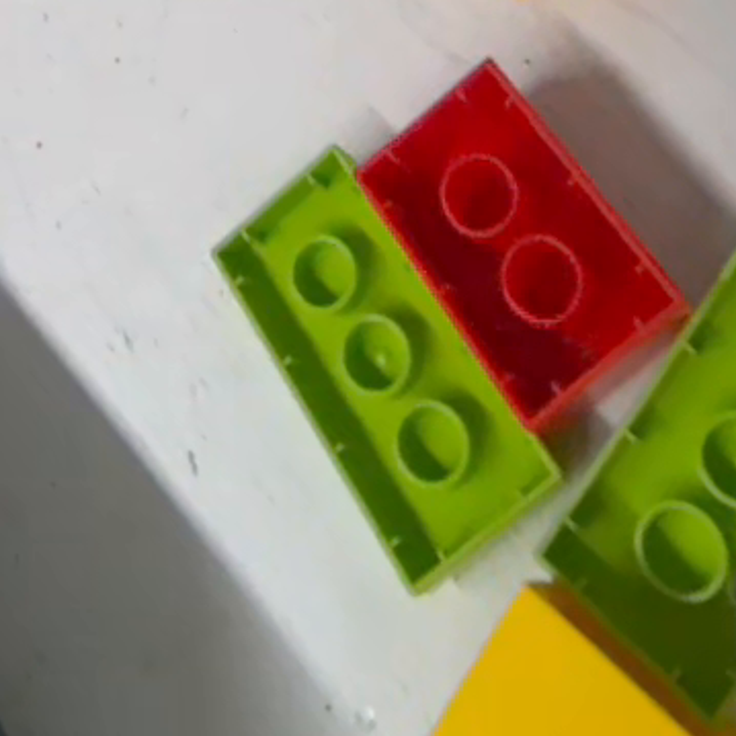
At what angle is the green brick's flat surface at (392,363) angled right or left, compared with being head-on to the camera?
Left by 19 deg

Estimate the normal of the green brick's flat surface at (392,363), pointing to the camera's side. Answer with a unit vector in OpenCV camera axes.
x=-0.33, y=-0.04, z=-0.94

